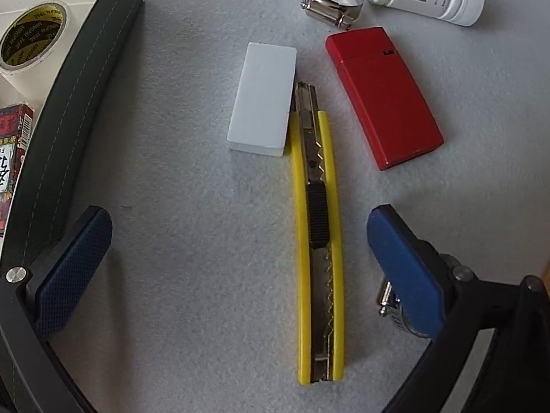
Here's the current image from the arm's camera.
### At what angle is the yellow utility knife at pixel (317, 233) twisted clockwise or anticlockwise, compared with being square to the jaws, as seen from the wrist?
0°

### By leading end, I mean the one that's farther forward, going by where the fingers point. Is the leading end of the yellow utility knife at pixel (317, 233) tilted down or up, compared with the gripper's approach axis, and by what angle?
49° up

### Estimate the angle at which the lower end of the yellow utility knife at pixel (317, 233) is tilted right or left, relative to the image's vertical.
3° right

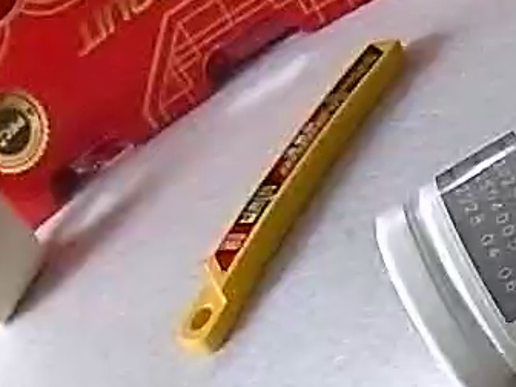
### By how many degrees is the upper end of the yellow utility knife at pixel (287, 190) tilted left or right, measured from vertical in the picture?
33° right

